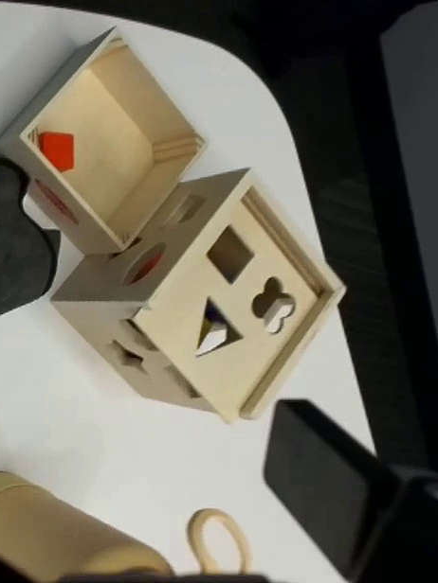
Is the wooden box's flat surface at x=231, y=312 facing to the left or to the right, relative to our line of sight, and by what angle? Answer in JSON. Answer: {"direction": "right", "degrees": 43}
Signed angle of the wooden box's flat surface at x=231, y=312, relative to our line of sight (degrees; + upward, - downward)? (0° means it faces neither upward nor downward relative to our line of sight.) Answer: -2
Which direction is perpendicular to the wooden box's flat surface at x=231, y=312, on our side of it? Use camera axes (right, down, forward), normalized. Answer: [0.68, 0.01, -0.74]
